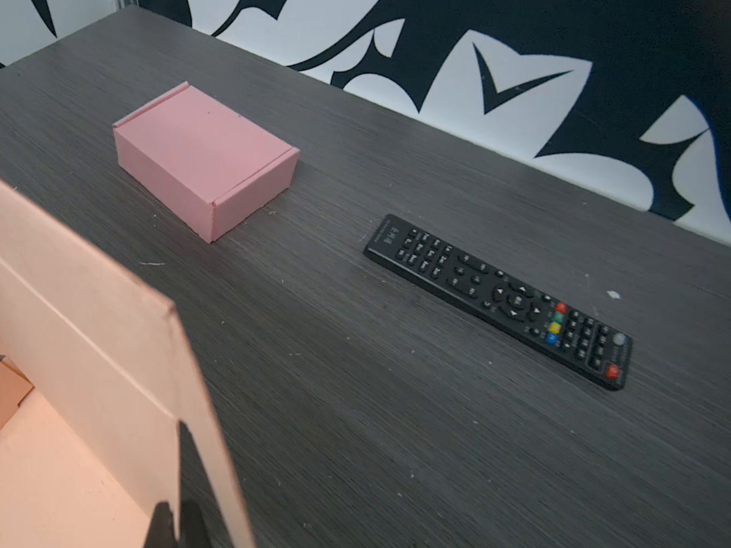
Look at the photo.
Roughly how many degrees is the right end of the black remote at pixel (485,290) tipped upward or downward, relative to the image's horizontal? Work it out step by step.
Ends: right (638,373); left (375,231)
Result: downward by 28 degrees

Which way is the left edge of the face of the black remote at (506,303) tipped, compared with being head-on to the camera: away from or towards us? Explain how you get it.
Normal (right, down, forward): (0.35, -0.55, -0.75)
Result: towards us

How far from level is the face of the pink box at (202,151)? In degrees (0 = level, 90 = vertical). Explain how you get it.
Normal (right, down, forward): (0.30, -0.60, -0.74)
Up: (0.30, -0.62, -0.73)
Result: 1 degree

